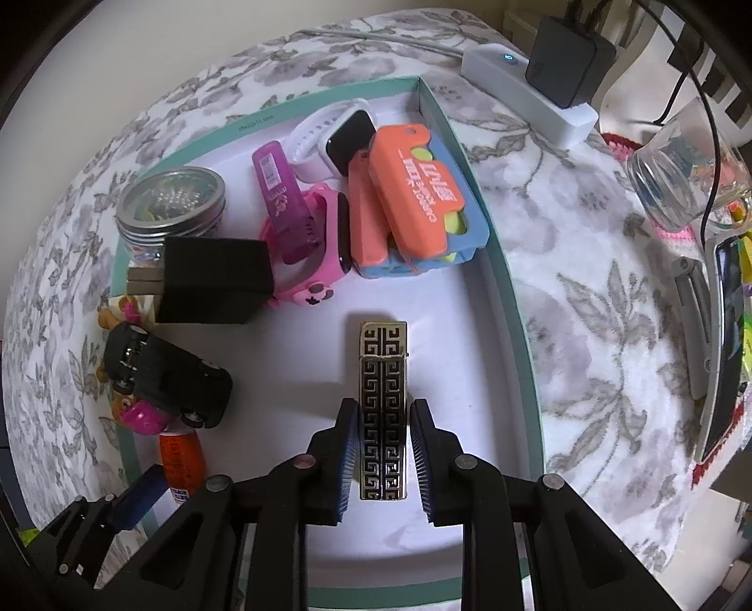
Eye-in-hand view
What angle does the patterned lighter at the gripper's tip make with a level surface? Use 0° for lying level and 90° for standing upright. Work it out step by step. Ends: upper (384, 320); lower (381, 501)
Axis, lower to upper (right, down, forward): x=0.02, y=-0.98, z=0.21
Up: x=-0.09, y=-0.24, z=-0.97
Result: 1 degree
